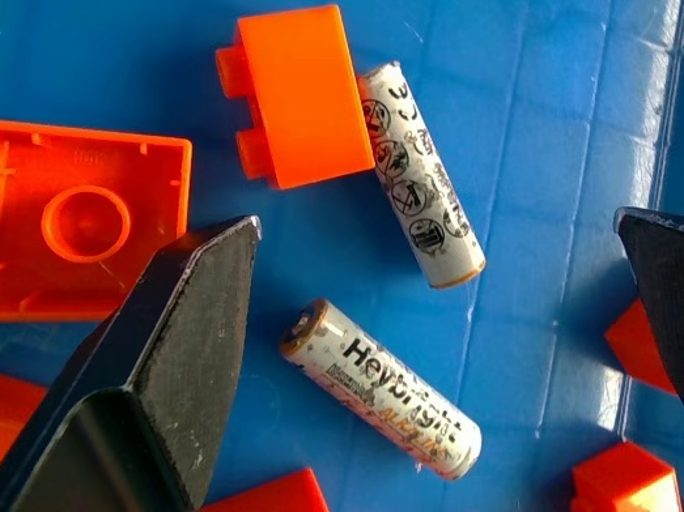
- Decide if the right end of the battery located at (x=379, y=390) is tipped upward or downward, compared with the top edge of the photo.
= Down
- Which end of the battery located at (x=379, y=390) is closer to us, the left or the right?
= The left end
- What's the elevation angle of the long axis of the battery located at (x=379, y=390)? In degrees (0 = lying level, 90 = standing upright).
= 1 deg
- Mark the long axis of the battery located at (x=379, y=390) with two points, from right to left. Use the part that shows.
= (x=473, y=464) and (x=293, y=322)
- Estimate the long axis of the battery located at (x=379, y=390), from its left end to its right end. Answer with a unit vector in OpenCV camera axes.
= (0.73, 0.63, 0.27)
